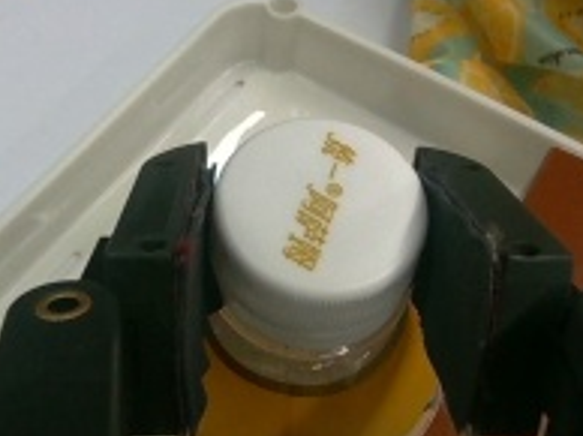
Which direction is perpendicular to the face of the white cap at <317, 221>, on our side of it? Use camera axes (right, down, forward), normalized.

(0.10, -0.52, -0.85)

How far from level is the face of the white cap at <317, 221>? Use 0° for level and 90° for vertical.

2 degrees

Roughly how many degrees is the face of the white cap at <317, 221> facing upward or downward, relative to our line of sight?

31 degrees up

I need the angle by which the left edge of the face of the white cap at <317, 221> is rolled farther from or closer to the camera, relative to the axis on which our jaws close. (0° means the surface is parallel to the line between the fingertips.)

3 degrees closer

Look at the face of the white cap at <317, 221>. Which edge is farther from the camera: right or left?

right

